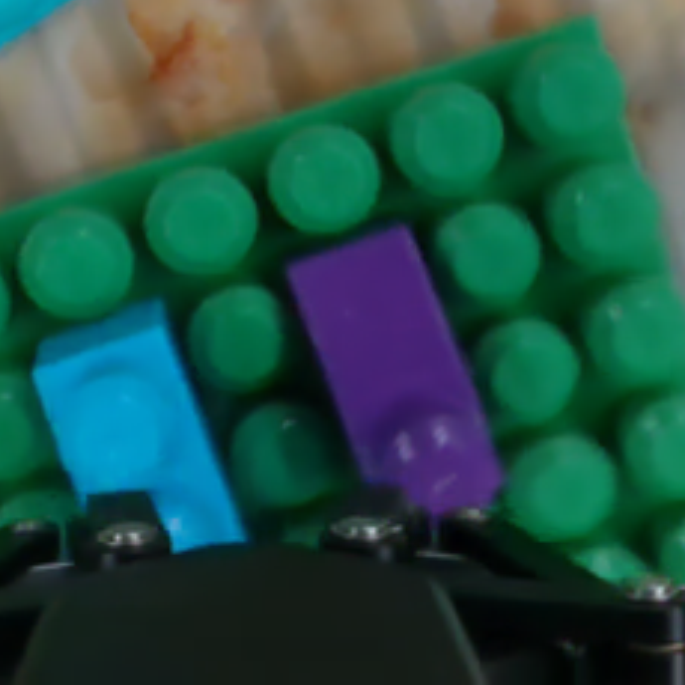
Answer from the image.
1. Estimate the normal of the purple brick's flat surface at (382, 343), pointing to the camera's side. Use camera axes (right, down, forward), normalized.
(-0.05, -0.14, -0.99)
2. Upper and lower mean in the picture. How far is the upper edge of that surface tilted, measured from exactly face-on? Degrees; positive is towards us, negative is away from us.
-8
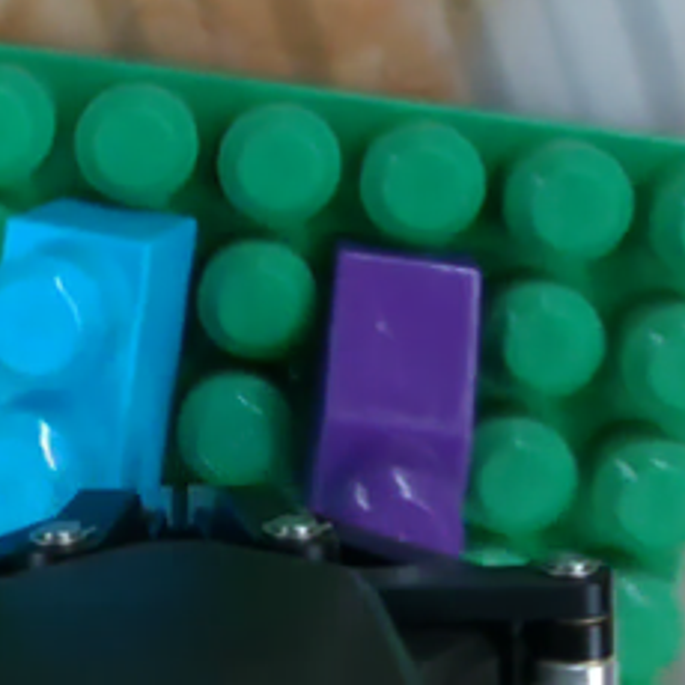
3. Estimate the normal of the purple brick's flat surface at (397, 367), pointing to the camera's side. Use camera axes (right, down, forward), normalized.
(0.12, -0.19, -0.98)
